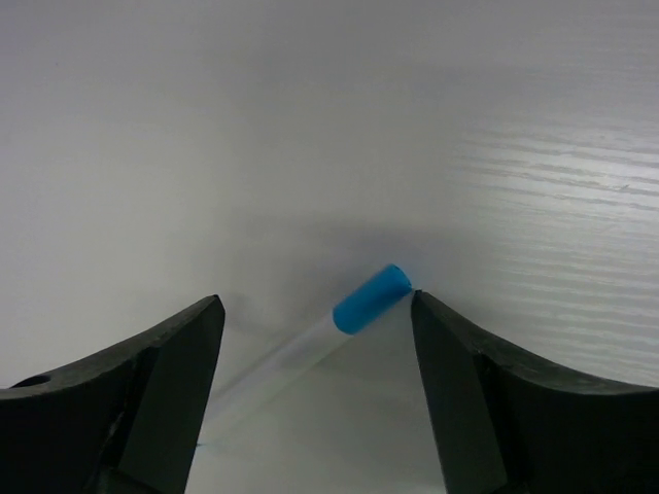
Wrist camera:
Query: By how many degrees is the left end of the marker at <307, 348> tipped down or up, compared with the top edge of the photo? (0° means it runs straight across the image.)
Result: Down by 37 degrees.
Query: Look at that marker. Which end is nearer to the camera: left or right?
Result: Right.
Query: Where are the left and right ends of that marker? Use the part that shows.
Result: <199, 430> and <405, 274>
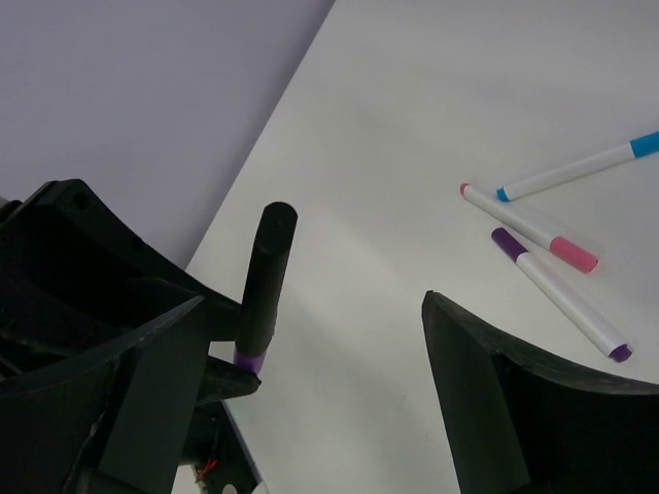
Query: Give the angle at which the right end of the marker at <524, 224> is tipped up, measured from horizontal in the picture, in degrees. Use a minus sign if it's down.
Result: -32
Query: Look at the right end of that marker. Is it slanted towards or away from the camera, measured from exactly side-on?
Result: Towards.
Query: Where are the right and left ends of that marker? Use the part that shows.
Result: <593, 268> and <461, 185>
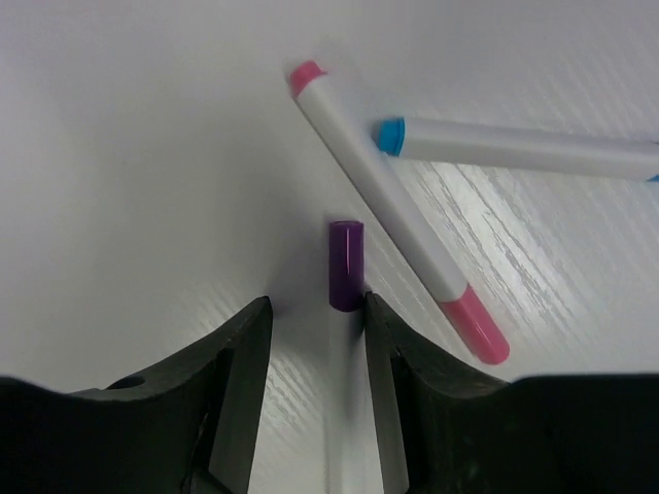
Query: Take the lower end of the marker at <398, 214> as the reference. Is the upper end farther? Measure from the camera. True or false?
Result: False.
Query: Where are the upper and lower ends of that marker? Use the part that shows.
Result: <297, 68> and <500, 362>
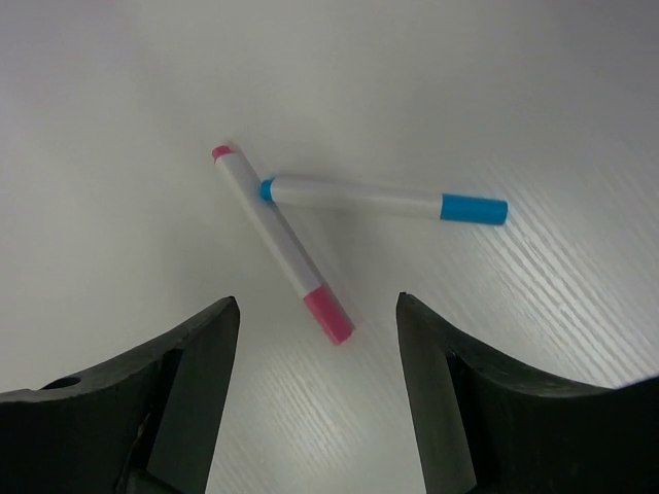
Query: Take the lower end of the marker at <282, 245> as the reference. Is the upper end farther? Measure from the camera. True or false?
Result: True.
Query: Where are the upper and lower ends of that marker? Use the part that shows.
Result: <218, 146> and <344, 340>
